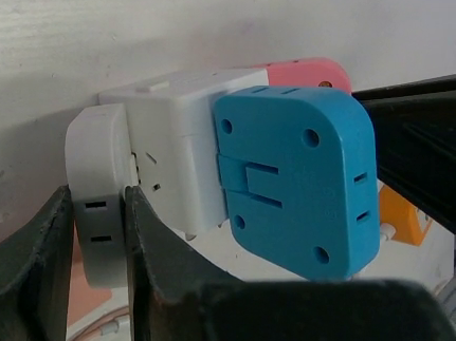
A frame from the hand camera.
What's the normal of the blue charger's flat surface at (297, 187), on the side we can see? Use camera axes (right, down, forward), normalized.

(-0.70, 0.30, -0.64)

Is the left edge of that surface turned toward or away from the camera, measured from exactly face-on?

away

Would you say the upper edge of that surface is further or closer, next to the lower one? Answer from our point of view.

closer

